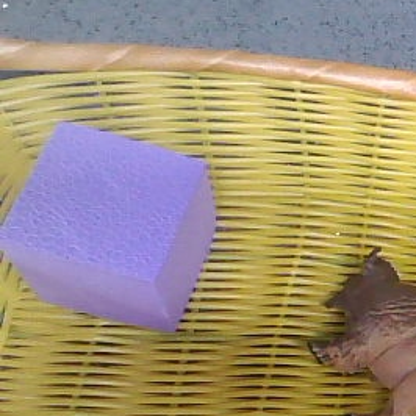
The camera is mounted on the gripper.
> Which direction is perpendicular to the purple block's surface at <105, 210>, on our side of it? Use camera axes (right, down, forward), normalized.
[-0.07, -0.52, -0.85]
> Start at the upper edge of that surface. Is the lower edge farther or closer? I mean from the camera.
Closer
